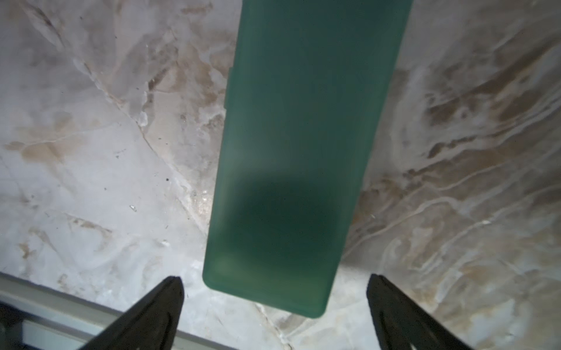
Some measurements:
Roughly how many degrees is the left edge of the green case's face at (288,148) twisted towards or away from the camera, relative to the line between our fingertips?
6 deg away
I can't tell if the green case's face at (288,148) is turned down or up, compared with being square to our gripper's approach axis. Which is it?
up
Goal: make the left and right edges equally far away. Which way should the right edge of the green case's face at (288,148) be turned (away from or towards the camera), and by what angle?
turn it 3 deg away from the camera
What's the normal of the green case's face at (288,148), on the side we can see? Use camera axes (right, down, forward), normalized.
[-0.08, 0.16, -0.98]
